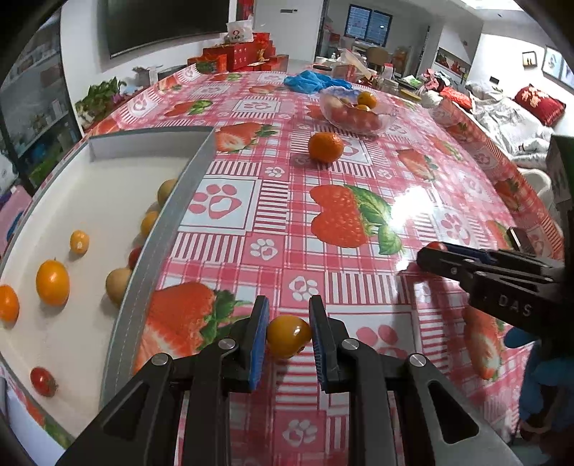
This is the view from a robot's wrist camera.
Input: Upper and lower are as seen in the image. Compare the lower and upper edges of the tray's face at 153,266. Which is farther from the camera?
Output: Lower
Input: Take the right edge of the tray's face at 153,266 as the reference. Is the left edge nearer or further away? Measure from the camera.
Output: Nearer
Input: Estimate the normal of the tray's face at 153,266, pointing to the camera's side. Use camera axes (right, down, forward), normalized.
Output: [0.98, 0.17, 0.10]
